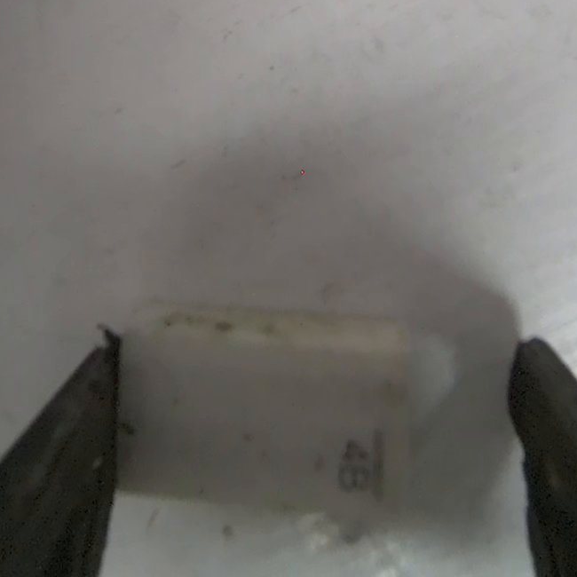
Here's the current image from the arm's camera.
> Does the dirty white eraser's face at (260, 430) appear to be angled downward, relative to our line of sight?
yep
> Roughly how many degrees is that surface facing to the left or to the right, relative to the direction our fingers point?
left by 5°
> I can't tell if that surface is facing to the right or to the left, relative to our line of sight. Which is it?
left
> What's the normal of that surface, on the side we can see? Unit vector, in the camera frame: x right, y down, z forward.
x=-0.11, y=0.36, z=-0.92
